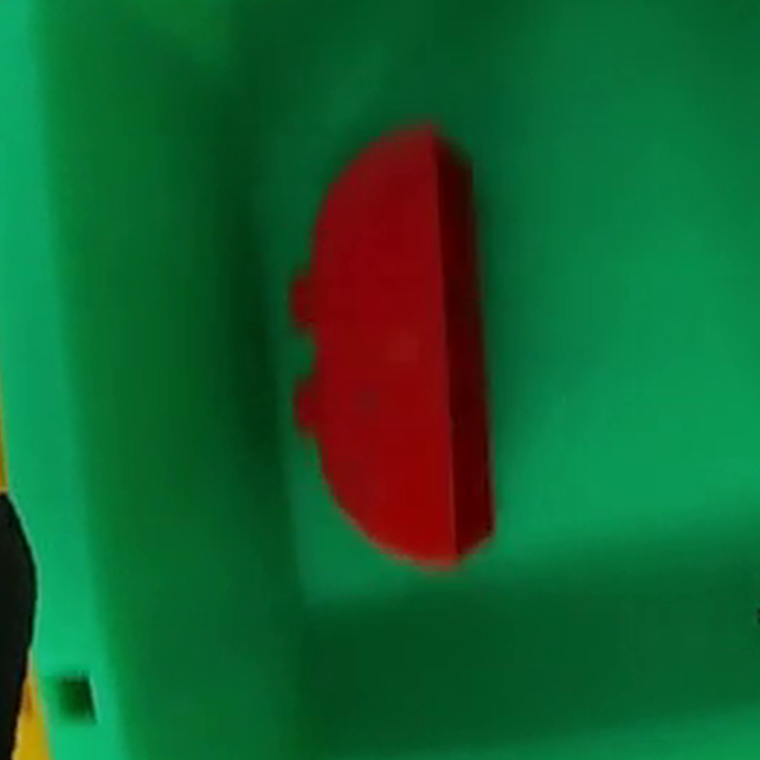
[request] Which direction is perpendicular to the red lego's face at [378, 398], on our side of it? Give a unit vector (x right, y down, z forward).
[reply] x=-0.38, y=0.00, z=-0.93
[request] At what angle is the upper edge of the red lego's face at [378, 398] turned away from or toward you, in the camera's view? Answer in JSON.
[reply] {"direction": "toward", "degrees": 1}
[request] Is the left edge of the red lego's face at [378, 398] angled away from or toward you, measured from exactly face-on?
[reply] Away.
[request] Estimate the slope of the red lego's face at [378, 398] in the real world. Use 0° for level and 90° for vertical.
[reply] 9°.
